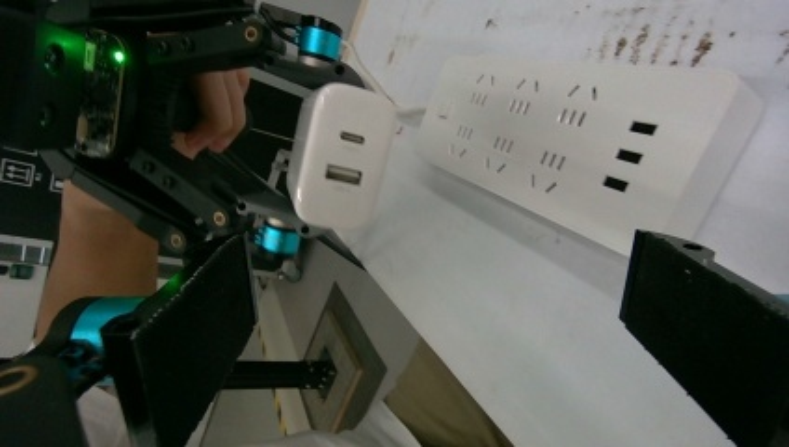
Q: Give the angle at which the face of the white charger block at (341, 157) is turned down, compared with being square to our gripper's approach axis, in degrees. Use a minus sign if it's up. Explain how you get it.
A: Normal (right, down, forward): [0.20, 0.24, -0.95]
Fingers: [-0.01, -0.31, 0.95]
Result: -4
